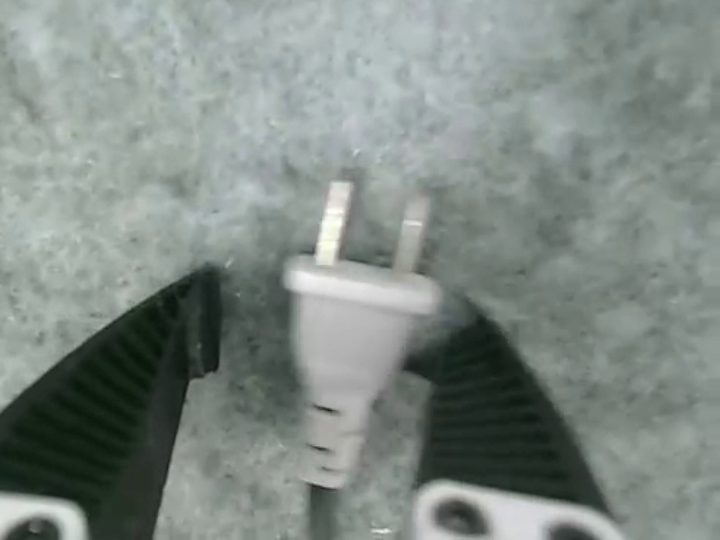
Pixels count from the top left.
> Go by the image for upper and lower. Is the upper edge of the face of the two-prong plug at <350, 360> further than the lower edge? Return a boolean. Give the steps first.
Normal (right, down, forward): x=0.13, y=0.49, z=-0.86
Result: false
